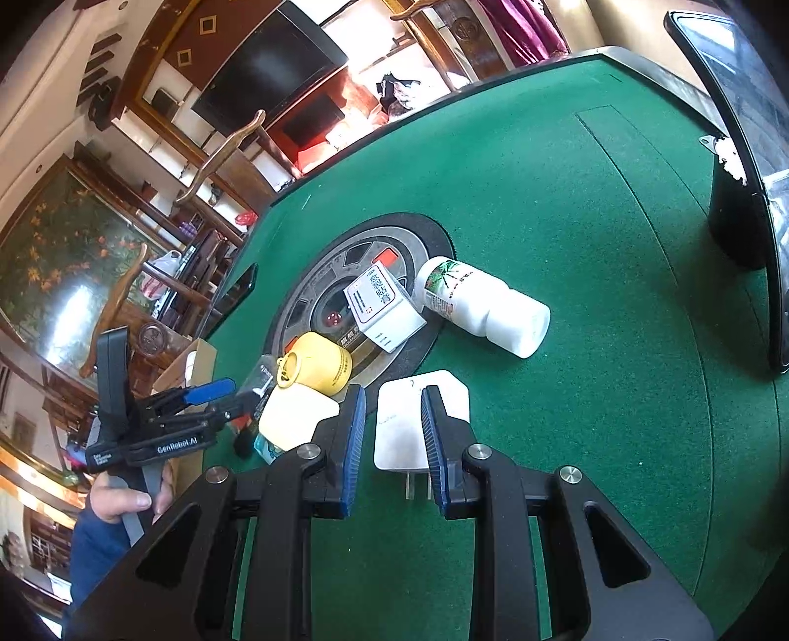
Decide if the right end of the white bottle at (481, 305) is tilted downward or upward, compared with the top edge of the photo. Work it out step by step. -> Ends: right (543, 339); left (418, 272)
Result: Downward.
